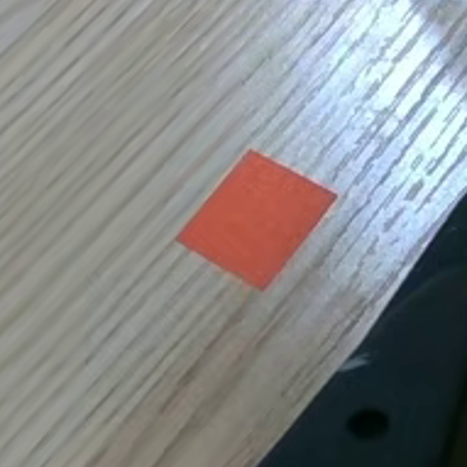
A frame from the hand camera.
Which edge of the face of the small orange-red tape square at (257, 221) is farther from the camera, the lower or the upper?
The upper edge
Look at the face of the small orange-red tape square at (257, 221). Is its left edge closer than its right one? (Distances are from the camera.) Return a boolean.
False
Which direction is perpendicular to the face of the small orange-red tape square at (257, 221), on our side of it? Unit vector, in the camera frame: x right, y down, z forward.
(-0.37, -0.38, -0.85)
